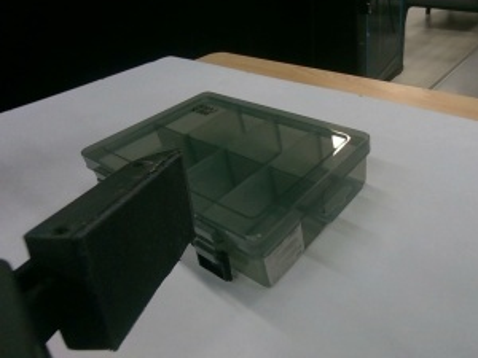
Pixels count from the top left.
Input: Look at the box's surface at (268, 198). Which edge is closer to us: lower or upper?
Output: lower
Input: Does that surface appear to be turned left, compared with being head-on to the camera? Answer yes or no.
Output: yes
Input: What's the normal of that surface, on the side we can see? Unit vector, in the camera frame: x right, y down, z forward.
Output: [-0.20, -0.82, -0.54]
